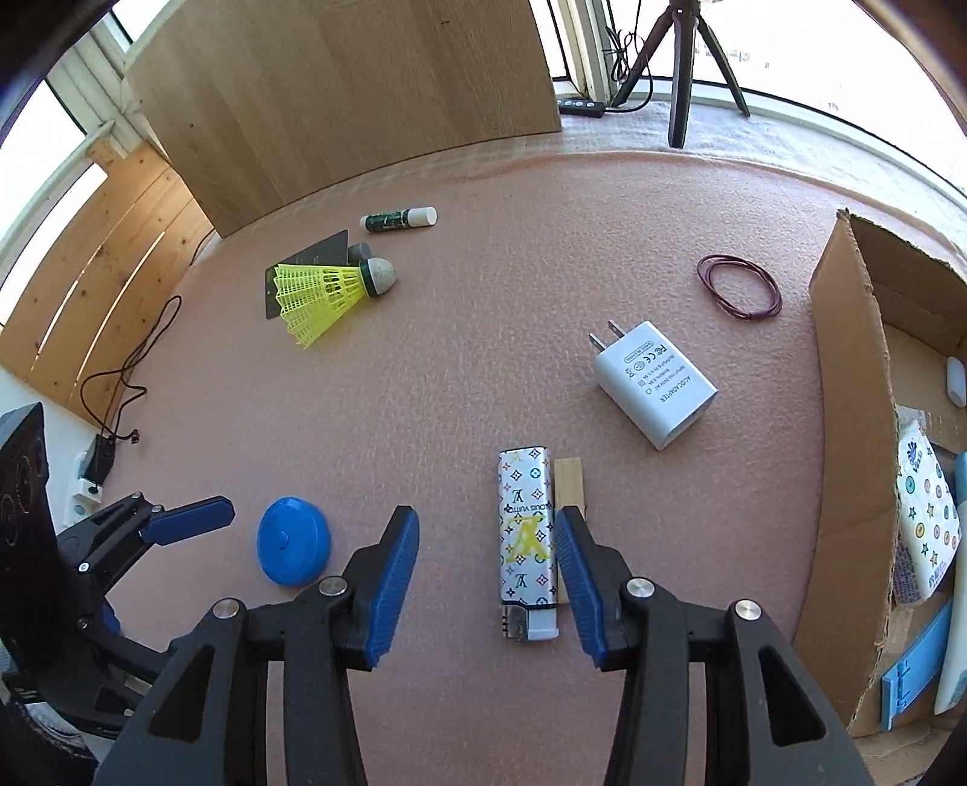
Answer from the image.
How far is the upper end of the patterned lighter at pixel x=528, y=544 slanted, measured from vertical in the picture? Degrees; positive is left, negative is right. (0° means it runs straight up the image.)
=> 2
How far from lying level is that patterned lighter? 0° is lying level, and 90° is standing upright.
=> 1°.
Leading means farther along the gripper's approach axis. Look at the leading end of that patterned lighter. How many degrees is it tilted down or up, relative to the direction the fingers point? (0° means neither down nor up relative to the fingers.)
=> 52° up.
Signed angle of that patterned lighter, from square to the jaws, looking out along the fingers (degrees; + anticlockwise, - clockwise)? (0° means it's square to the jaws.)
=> 1
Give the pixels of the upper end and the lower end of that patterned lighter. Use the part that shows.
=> x=524, y=447 and x=530, y=640
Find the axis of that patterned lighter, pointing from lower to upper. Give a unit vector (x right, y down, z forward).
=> x=-0.01, y=-0.89, z=0.46
